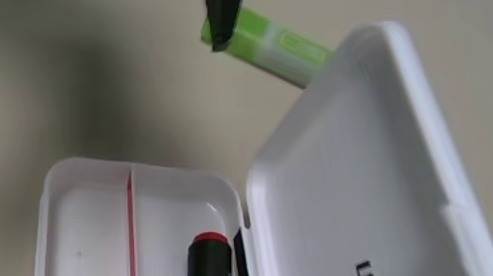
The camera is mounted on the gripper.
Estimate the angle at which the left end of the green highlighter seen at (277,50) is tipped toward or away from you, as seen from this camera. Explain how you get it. Ends: left (232,28); right (322,72)
Axis, right to left (right, down, forward): (-0.90, -0.44, -0.05)
Result: 2 deg toward
